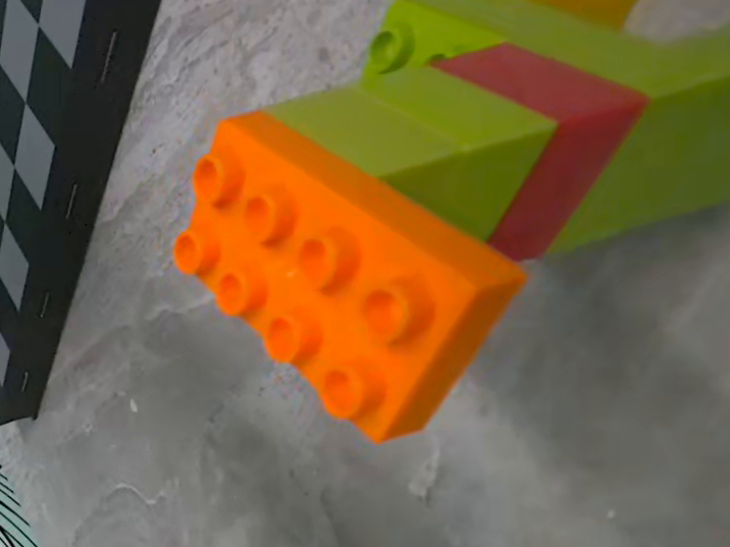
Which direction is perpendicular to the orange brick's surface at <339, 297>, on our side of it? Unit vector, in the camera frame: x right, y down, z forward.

[-0.64, 0.06, -0.77]

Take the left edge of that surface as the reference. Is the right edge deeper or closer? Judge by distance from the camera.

Closer.

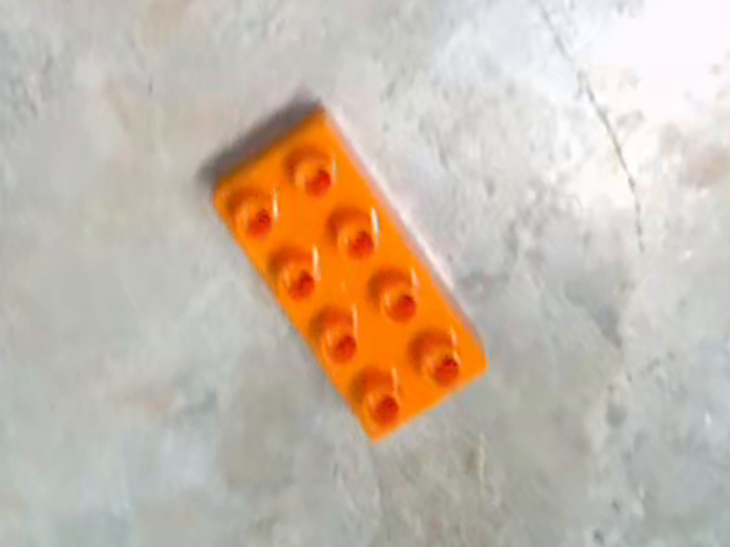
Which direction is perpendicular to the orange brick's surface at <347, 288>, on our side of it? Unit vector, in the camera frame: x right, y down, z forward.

[0.04, 0.50, -0.87]

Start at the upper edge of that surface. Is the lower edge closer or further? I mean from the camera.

Further.

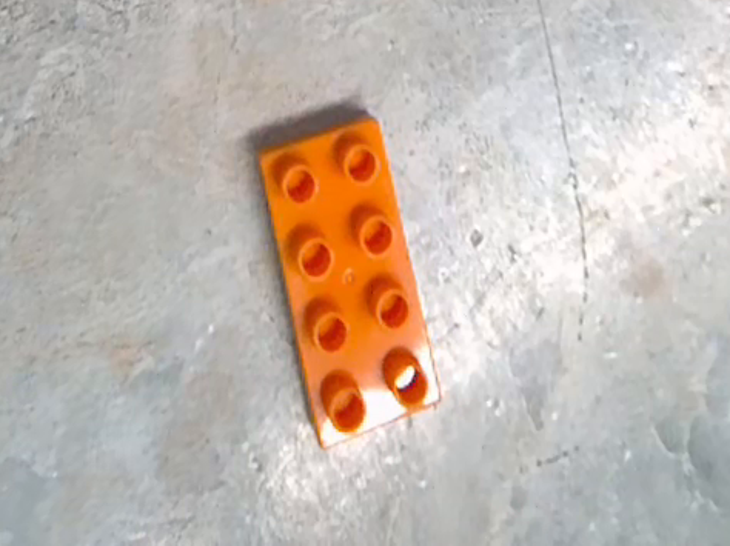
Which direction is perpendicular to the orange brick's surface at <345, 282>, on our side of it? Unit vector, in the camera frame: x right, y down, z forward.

[0.22, 0.29, -0.93]

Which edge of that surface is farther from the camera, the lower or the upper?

Lower.

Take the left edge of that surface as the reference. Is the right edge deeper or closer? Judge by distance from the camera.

Deeper.

